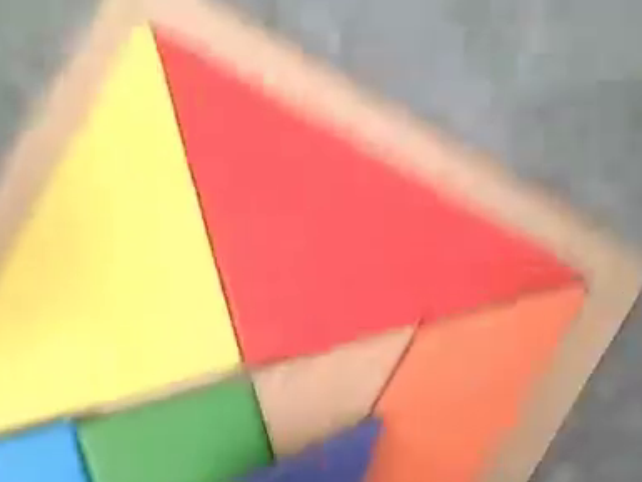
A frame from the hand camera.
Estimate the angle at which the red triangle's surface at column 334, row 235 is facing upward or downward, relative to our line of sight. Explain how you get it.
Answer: Normal (right, down, forward): x=0.14, y=-0.13, z=-0.98
Result: 8° up
